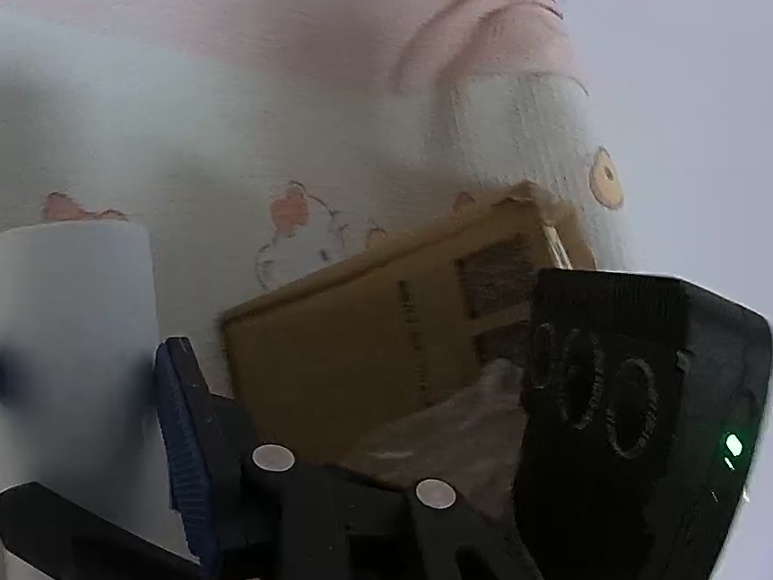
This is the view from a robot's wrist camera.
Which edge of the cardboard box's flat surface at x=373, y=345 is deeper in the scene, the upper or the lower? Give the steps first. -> Normal (right, down, forward): (-0.44, 0.09, -0.90)
Result: Lower.
